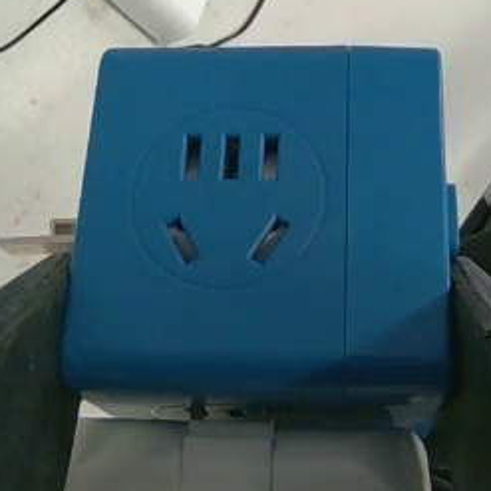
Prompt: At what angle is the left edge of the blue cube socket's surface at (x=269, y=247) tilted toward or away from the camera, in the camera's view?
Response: 5° away from the camera.

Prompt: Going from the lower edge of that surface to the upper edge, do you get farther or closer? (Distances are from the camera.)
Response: Farther.

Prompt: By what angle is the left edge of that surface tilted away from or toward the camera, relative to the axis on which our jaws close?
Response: 3° away from the camera.

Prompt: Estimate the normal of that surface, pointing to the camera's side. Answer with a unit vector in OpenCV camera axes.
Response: (-0.11, -0.37, -0.92)

